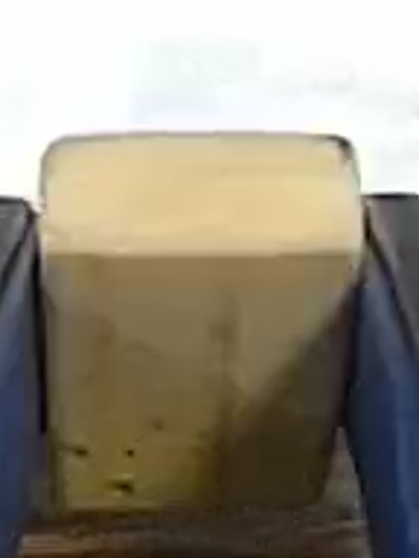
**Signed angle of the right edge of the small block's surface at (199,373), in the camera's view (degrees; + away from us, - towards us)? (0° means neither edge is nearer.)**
1

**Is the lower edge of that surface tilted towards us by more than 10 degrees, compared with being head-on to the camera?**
Nope

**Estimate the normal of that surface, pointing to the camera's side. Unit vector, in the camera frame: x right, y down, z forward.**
(0.02, 0.47, -0.88)

